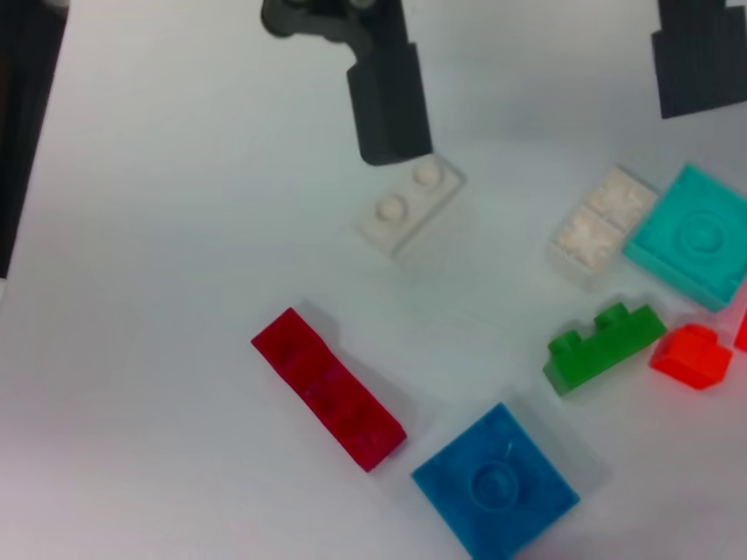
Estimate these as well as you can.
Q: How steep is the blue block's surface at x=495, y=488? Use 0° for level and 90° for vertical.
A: 1°.
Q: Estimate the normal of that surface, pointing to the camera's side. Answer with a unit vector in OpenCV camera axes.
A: (-0.03, -0.29, -0.96)
